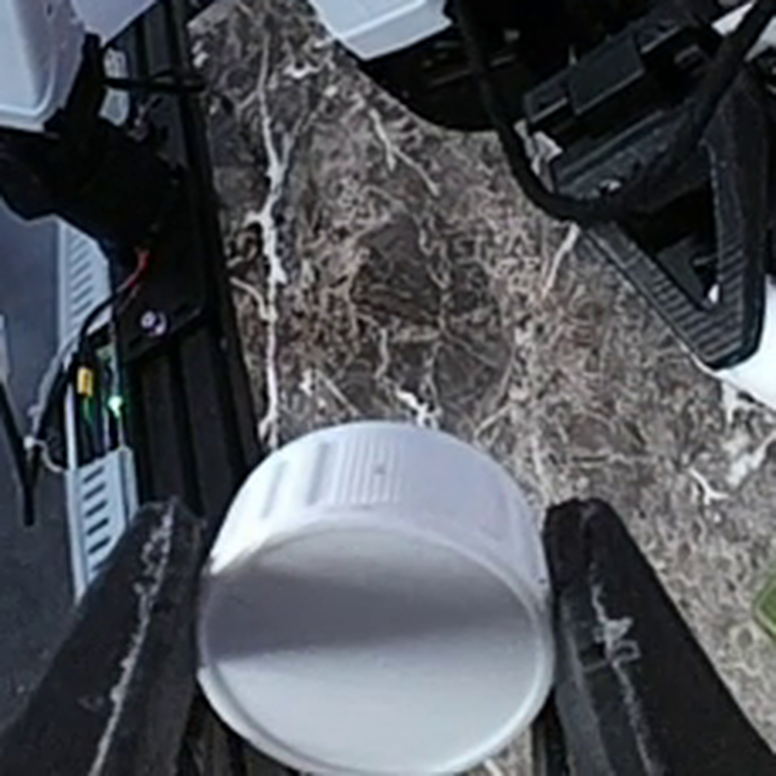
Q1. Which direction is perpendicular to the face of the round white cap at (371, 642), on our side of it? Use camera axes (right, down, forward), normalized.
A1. x=-0.11, y=0.50, z=-0.86

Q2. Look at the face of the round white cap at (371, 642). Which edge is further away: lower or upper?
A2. The lower edge

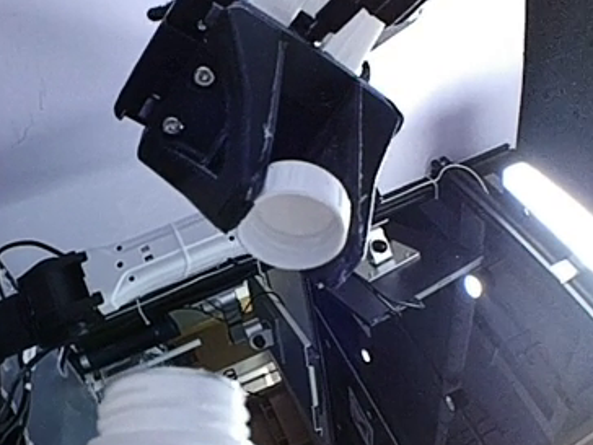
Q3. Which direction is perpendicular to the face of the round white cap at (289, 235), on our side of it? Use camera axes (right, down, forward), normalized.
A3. x=-0.12, y=0.70, z=-0.70

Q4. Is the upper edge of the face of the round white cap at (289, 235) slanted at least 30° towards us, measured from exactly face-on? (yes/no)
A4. Yes

